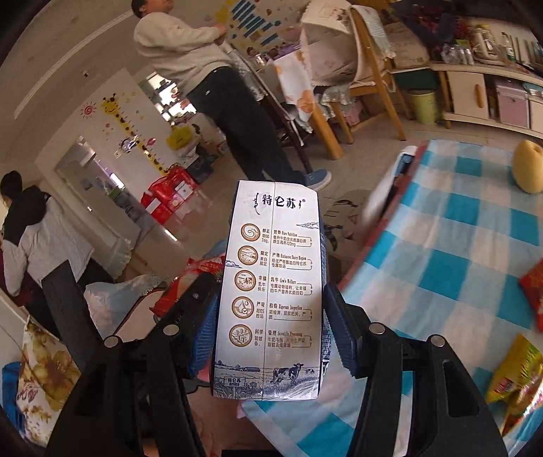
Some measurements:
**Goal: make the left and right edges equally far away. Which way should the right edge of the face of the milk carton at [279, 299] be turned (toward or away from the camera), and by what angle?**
Turn it 8° toward the camera.

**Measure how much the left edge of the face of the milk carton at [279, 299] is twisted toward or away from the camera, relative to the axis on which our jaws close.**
7° toward.

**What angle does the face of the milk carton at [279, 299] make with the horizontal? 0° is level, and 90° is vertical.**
42°.

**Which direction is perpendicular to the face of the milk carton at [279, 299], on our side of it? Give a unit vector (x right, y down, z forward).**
[0.10, -0.43, -0.90]

